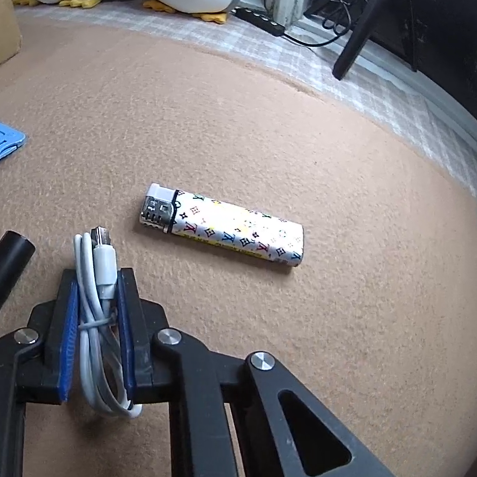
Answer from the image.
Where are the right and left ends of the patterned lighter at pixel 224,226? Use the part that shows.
304,249 and 143,203
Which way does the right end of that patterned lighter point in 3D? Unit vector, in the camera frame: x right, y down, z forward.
x=0.95, y=0.27, z=0.16
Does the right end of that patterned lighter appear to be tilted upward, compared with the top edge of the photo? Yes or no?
No.
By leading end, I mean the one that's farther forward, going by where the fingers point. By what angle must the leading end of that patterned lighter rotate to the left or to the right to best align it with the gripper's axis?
Turn it to the right by 68°.
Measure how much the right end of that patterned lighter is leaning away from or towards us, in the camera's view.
Away from us by 7°.
